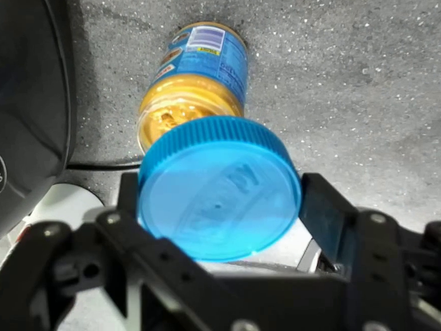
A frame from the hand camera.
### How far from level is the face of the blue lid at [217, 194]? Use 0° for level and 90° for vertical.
16°.

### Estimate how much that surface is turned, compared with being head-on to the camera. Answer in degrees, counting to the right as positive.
7

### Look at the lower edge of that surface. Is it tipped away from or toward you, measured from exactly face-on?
Away from me.

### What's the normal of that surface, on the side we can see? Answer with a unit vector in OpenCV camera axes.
(0.11, 0.50, -0.86)

